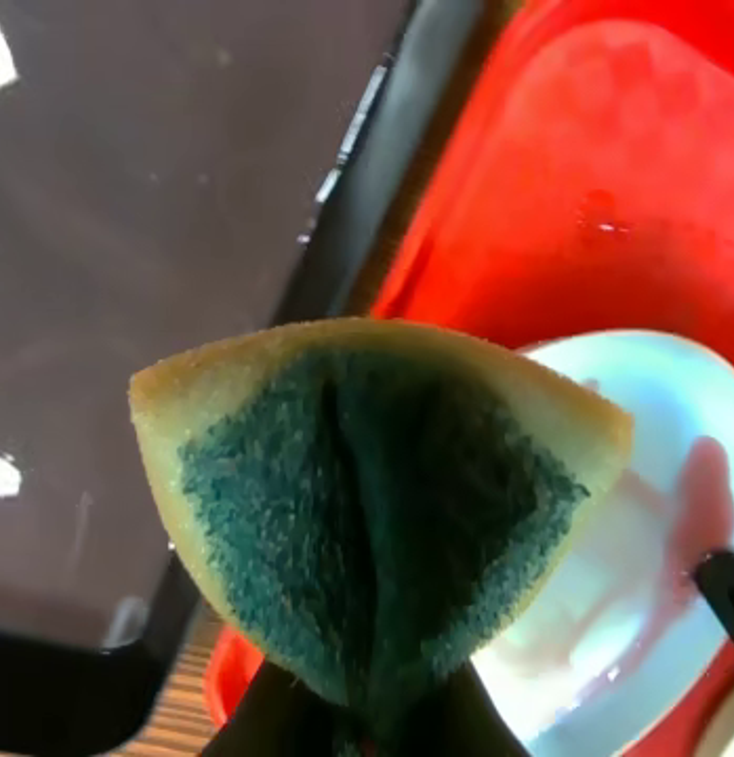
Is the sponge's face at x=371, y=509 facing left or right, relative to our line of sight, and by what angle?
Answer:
0 degrees.
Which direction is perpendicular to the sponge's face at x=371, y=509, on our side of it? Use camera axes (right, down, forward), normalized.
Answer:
x=-0.01, y=-0.27, z=-0.96
